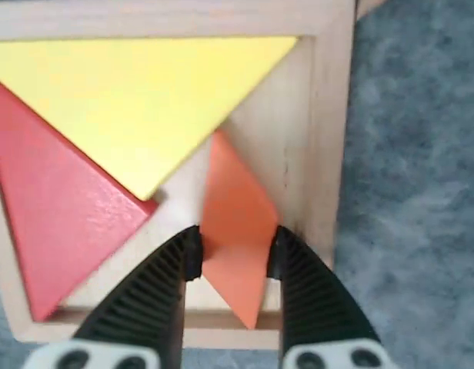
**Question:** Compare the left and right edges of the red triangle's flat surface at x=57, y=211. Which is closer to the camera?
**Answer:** The right edge

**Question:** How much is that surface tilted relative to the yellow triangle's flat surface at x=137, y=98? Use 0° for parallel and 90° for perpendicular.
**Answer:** 1°

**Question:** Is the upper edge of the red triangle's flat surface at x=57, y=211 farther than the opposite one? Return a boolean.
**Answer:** False

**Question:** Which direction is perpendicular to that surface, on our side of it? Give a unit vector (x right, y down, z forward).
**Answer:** (-0.08, 0.37, -0.93)

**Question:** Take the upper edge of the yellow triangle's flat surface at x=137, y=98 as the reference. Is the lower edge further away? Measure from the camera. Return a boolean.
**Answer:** True

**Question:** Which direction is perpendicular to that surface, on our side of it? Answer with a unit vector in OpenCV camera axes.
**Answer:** (-0.06, 0.38, -0.92)

